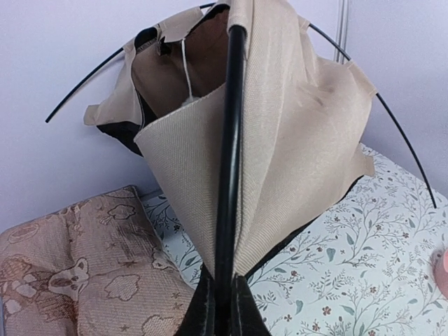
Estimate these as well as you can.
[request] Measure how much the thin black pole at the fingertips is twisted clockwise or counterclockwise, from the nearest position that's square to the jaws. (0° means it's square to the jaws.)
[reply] Clockwise by 5°.
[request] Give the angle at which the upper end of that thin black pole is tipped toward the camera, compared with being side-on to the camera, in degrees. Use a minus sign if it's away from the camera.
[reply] -3
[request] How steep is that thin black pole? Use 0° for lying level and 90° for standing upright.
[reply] 47°.
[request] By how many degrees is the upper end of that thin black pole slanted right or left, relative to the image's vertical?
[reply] Right by 4°.
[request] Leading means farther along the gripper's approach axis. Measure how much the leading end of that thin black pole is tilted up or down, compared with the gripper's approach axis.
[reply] Up by 59°.
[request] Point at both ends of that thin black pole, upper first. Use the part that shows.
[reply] x=238, y=26 and x=218, y=335
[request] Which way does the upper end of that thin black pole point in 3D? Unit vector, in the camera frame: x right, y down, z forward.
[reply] (0.07, -0.99, 0.09)
